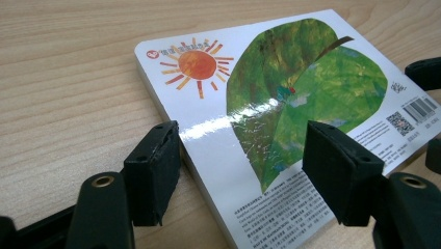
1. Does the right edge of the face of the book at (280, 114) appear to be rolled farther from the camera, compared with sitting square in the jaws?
yes
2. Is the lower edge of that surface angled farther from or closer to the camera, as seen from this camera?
closer to the camera
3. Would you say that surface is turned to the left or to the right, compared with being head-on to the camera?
to the right
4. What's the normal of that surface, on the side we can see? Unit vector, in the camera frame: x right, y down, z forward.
[0.19, -0.49, -0.85]
